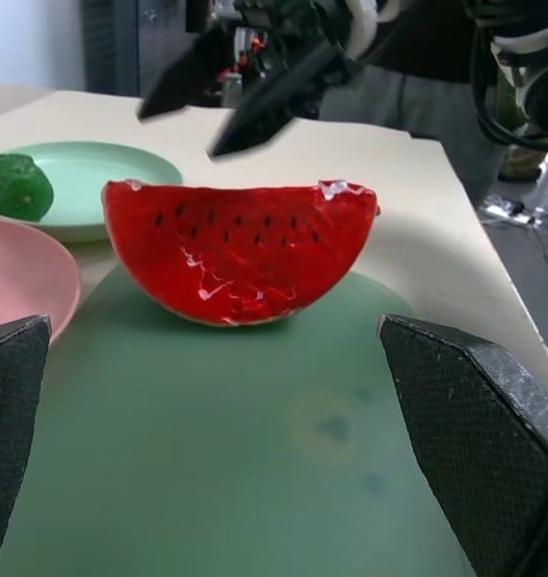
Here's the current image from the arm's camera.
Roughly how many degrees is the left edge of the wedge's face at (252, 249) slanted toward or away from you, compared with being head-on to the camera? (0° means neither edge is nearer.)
Toward by 9°

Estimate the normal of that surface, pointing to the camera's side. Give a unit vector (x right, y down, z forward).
[0.19, 0.16, -0.97]

